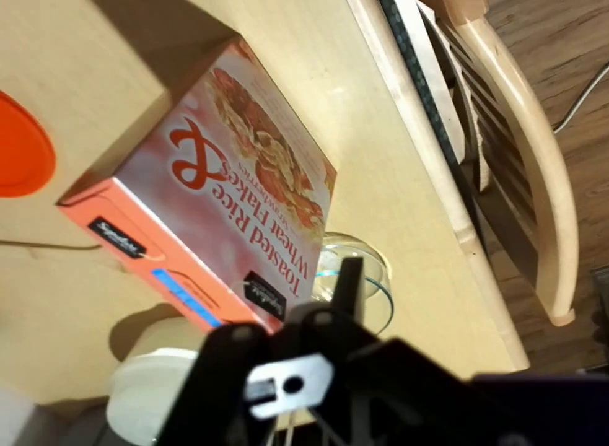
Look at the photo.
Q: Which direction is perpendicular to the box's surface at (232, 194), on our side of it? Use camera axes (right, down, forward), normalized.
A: (0.82, -0.35, -0.46)
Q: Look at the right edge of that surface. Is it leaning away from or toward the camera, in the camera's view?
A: away
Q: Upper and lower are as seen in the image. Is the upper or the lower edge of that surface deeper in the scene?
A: upper
